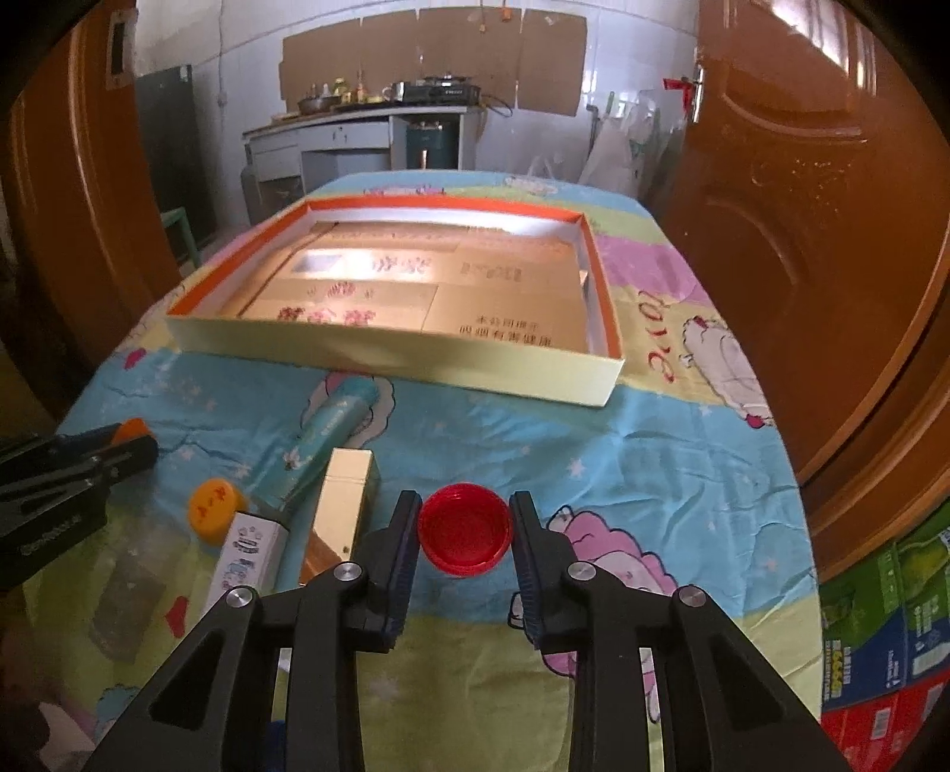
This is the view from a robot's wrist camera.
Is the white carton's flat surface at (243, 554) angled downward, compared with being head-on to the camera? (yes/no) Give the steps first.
Normal (right, down, forward): x=0.01, y=-0.70, z=-0.72
Result: no
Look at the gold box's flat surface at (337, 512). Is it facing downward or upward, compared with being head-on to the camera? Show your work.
Normal (right, down, forward): x=0.05, y=-0.70, z=-0.71
Result: upward
